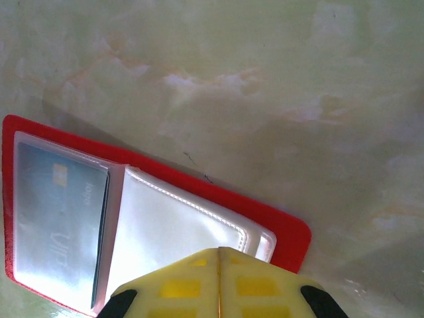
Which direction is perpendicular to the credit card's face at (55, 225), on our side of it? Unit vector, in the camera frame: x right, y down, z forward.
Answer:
(-0.26, 0.23, -0.94)
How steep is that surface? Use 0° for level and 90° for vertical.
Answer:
10°
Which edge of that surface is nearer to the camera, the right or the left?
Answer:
right
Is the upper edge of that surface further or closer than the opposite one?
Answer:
closer
